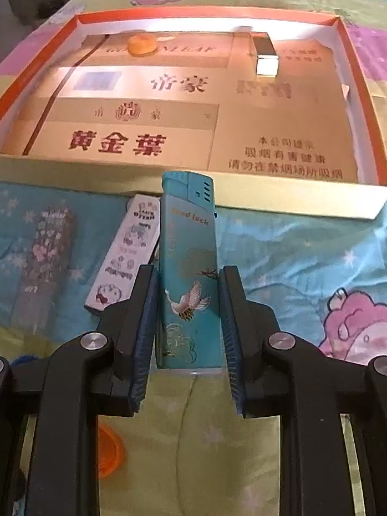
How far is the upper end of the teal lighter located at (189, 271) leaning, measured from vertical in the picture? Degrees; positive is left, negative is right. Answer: 1
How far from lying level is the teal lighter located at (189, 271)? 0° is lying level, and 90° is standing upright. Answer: 3 degrees
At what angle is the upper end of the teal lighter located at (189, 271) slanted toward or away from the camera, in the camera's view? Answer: Away from the camera by 23 degrees
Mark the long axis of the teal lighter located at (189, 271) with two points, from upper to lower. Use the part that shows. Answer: (187, 170) and (191, 371)
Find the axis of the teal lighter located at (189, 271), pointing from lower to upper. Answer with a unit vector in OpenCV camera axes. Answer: (-0.02, -0.92, 0.39)
